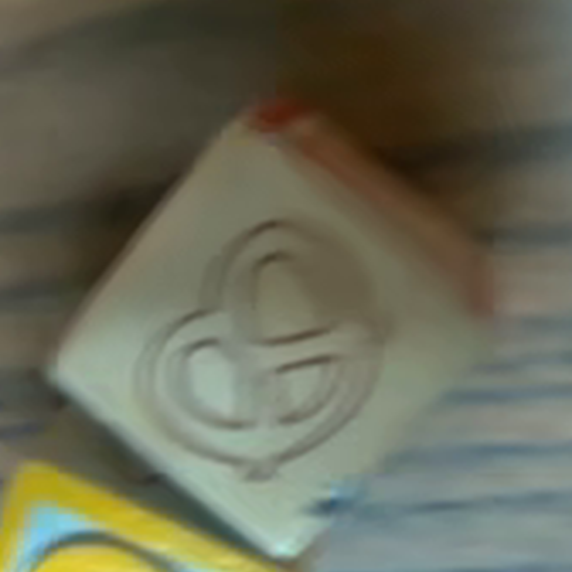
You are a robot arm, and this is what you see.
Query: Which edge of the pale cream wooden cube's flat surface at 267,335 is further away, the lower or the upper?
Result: Lower
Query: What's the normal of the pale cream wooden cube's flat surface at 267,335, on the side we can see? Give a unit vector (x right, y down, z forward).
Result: (-0.14, 0.19, -0.97)
